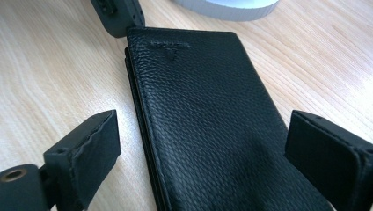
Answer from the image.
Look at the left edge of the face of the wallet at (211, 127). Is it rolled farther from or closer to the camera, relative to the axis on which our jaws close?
Closer to the camera.

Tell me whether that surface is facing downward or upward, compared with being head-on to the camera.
Upward.

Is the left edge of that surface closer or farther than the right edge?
Closer.

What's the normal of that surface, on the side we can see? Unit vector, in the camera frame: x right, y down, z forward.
[0.25, -0.46, -0.85]

